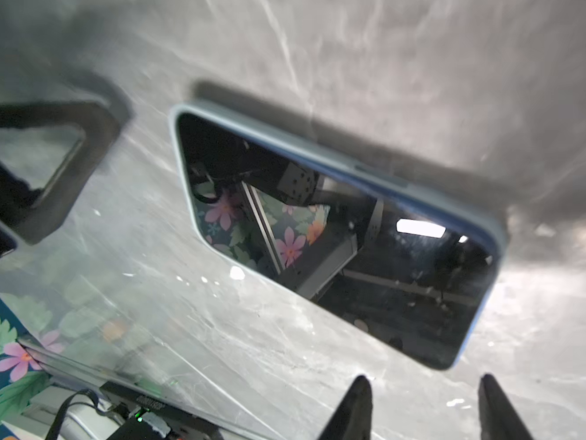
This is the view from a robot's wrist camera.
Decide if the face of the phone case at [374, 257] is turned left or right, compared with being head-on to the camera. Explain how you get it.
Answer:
Normal (right, down, forward): [-0.60, 0.44, -0.67]
Result: Left.
